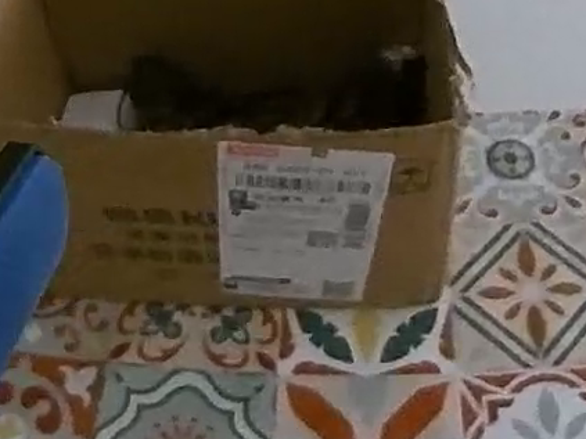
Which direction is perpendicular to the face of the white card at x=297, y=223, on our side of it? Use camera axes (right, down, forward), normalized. x=-0.04, y=0.82, z=-0.57
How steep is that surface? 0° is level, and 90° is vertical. 89°.
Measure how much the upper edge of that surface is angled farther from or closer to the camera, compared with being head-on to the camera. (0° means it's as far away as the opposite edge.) Closer by 55°.
